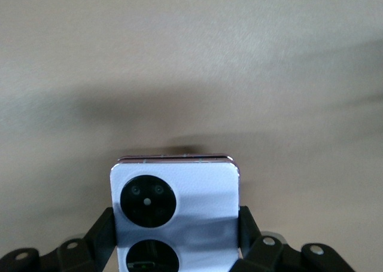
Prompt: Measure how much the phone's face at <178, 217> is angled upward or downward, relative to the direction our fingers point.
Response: 1 deg down

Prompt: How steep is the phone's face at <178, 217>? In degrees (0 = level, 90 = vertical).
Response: 5 deg

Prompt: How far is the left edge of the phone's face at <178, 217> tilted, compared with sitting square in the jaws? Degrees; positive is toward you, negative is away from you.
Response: 1

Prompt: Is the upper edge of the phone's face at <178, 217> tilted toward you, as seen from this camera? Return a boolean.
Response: true

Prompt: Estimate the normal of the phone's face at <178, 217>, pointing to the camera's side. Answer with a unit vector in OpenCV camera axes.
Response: x=0.03, y=0.16, z=-0.99

